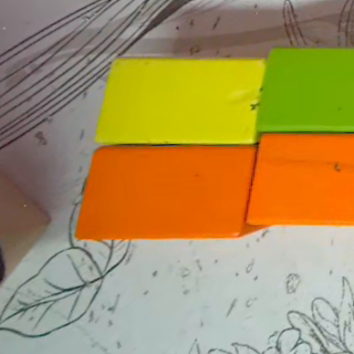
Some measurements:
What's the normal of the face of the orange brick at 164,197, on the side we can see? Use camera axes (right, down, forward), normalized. x=-0.59, y=0.05, z=-0.80
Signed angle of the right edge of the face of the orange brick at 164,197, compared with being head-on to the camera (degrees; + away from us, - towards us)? -37
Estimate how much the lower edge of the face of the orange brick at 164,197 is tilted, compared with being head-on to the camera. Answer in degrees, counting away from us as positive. 5
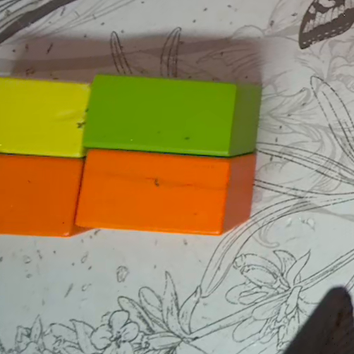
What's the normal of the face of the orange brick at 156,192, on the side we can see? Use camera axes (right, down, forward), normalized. x=-0.47, y=0.08, z=-0.88
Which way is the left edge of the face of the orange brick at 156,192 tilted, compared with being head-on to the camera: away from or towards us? Away.
